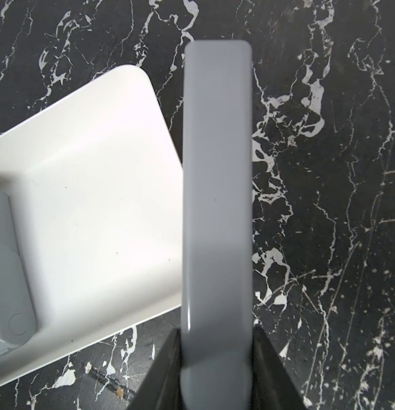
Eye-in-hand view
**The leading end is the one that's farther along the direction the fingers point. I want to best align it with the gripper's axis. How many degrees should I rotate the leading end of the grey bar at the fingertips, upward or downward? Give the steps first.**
Ends: upper (218, 40); lower (214, 409)
Axis, lower to upper (right, down, forward): (0.02, -0.99, 0.11)
Fingers: (0.10, -0.44, 0.89)
Result: turn it 57° downward

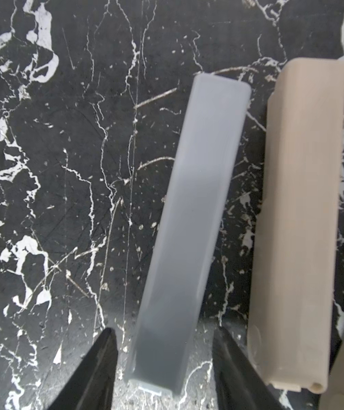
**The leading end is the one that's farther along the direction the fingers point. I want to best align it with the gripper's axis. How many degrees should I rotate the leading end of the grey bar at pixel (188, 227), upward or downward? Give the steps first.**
Ends: upper (225, 77); lower (147, 389)
Axis, lower to upper (right, down, forward): (0.26, -0.96, 0.07)
Fingers: (-0.01, -0.44, 0.90)
Result: turn it 60° downward

